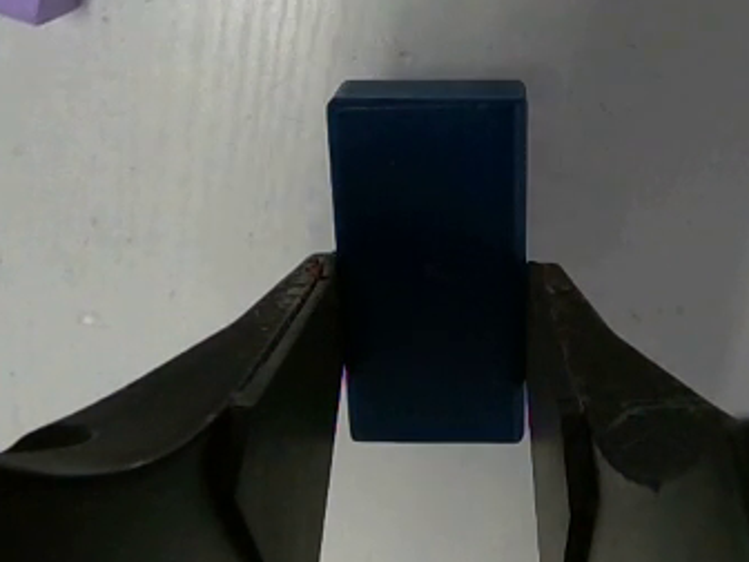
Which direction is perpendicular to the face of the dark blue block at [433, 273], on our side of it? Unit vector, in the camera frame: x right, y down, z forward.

[-0.13, 0.43, -0.89]

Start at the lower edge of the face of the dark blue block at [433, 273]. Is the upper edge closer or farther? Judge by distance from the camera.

Closer.

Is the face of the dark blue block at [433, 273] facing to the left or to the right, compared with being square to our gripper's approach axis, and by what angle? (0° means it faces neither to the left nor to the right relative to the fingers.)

To the left by 1 deg.

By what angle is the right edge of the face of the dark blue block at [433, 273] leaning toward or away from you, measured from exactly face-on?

Toward me by 4 deg.

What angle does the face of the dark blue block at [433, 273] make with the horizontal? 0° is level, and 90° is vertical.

3 deg.

